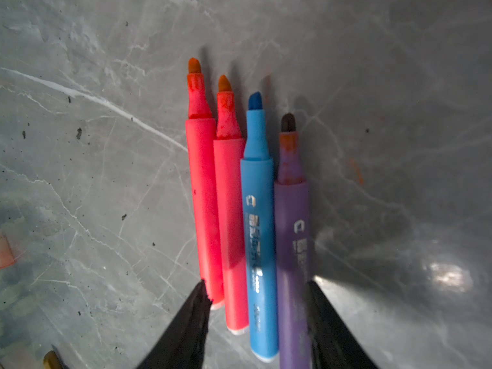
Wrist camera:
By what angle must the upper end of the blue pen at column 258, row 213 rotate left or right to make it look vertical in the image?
turn it 2° right
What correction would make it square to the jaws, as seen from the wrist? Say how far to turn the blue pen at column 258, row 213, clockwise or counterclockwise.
turn it 2° clockwise
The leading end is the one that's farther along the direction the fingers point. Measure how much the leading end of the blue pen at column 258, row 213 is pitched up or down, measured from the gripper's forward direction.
73° up
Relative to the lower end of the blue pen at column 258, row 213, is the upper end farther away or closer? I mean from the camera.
closer
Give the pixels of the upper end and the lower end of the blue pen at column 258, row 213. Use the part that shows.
column 254, row 92 and column 264, row 362
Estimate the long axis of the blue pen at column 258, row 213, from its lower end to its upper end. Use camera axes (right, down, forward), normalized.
[-0.05, -0.97, -0.23]
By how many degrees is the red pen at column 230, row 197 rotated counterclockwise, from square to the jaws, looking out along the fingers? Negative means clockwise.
2
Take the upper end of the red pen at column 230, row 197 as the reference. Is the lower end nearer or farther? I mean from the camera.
farther
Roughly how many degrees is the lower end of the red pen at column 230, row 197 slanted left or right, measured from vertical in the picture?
3° right
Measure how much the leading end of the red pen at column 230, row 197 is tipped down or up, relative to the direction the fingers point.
73° up
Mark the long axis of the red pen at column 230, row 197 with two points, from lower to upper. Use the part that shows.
column 237, row 334 and column 225, row 75
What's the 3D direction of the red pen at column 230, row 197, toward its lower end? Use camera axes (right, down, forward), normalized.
[0.04, 0.97, 0.23]
